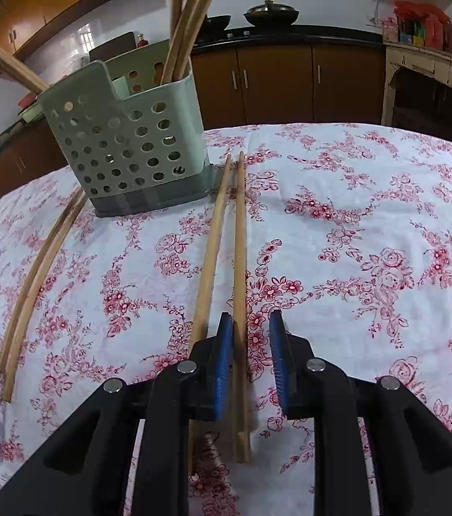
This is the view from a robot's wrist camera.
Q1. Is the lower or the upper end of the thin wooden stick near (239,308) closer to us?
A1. The lower end

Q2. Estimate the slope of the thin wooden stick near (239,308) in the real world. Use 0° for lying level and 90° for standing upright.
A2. 0°

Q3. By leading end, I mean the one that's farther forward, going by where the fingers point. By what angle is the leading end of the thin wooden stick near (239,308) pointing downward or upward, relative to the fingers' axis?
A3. 36° upward

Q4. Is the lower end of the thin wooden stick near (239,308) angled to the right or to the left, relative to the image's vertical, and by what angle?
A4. 0°

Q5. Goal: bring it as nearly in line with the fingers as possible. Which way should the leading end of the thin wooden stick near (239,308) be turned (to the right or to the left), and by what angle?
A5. Turn it 2° to the right

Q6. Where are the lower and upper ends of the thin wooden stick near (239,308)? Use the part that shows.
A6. (241,462) and (241,151)

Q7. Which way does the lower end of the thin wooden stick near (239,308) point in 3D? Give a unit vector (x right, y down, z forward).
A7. (-0.04, 0.78, -0.63)

